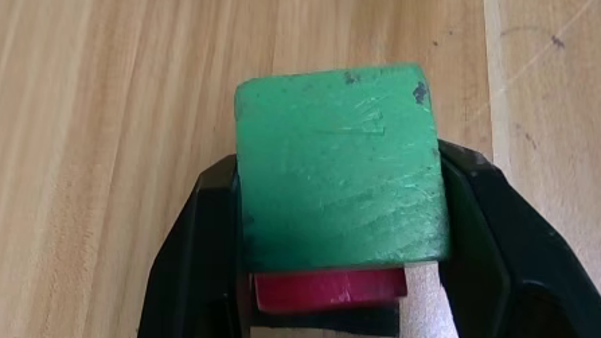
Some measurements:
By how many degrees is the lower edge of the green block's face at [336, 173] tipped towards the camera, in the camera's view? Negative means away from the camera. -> 12
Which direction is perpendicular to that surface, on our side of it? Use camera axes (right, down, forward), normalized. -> x=-0.03, y=-0.21, z=-0.98
